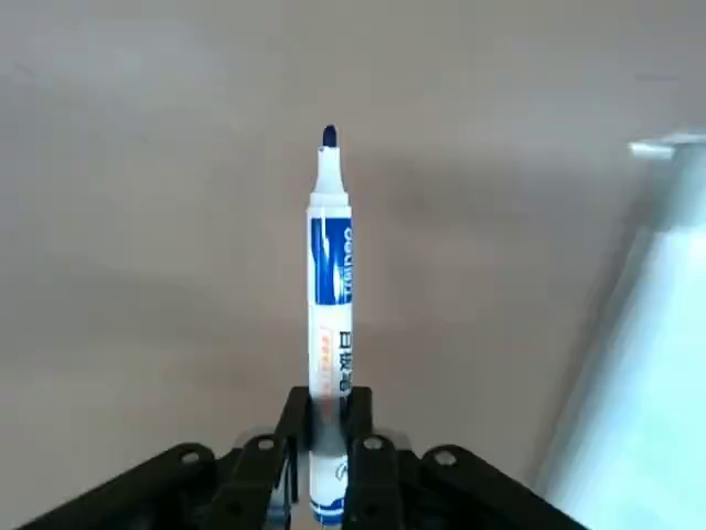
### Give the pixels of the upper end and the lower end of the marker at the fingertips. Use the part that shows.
<329, 125> and <328, 525>

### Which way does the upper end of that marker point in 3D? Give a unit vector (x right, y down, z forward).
(0.01, -1.00, -0.10)

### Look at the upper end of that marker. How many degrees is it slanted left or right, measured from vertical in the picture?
0°

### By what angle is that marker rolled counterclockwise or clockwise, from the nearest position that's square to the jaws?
1° clockwise

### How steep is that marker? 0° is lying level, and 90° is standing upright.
11°

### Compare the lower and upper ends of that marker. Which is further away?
the lower end

